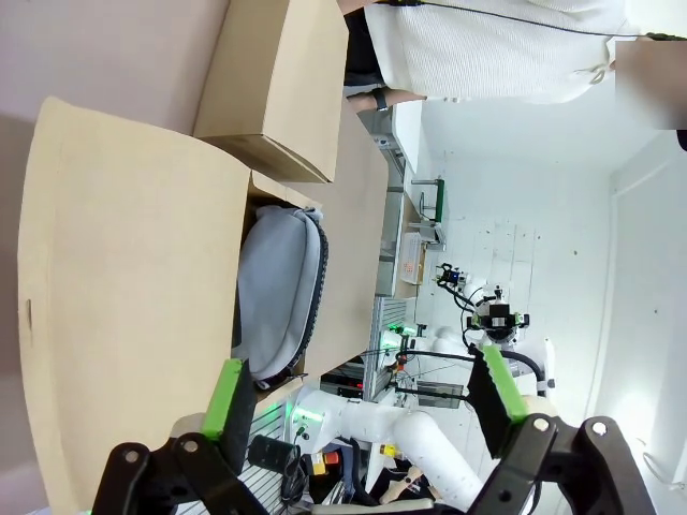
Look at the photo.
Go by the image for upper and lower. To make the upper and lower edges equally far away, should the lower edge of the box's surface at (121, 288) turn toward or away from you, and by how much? turn it toward me by 8 degrees
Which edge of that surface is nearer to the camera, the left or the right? left
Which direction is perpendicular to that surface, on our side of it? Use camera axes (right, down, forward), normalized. [0.94, 0.06, -0.34]
